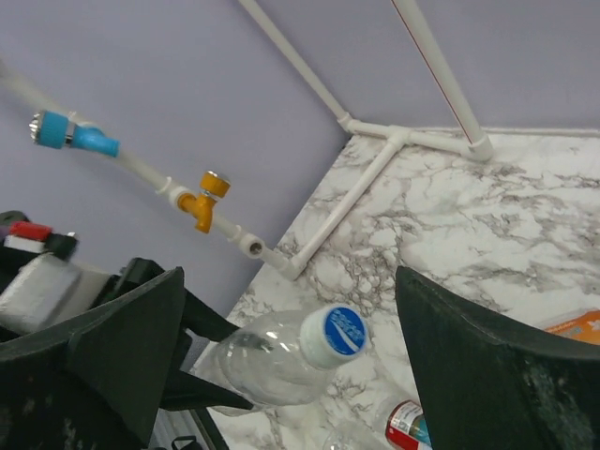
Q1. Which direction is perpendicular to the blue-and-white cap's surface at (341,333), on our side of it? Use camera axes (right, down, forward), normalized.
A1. [0.37, -0.39, -0.84]

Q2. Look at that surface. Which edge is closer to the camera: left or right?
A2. left

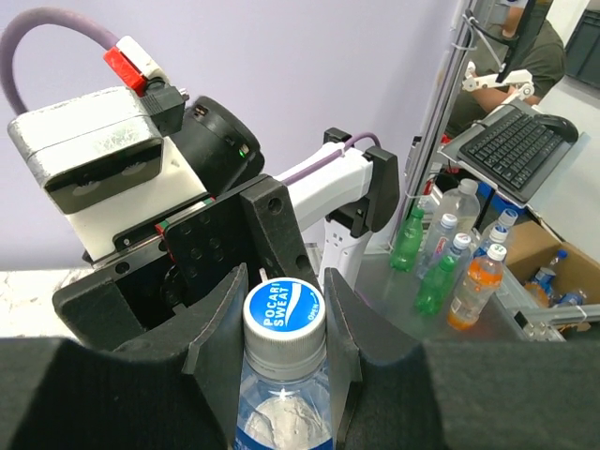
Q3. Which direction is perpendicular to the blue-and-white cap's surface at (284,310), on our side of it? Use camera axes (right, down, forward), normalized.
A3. [0.00, -0.79, -0.61]

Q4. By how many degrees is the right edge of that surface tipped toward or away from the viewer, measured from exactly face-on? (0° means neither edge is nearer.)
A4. toward by 2°

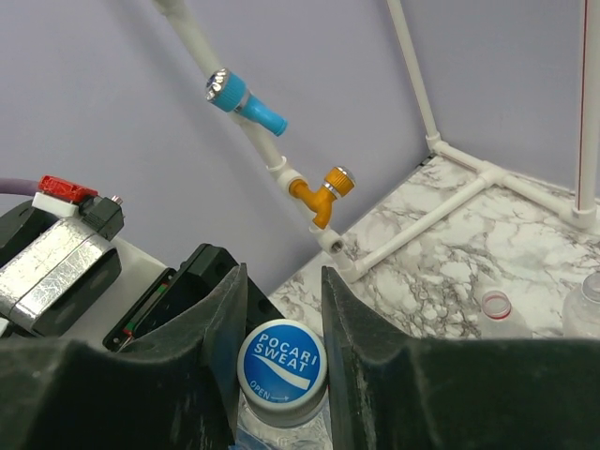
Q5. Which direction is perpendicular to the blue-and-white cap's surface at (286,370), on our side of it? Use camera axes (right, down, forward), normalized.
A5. [-0.05, -0.59, -0.81]

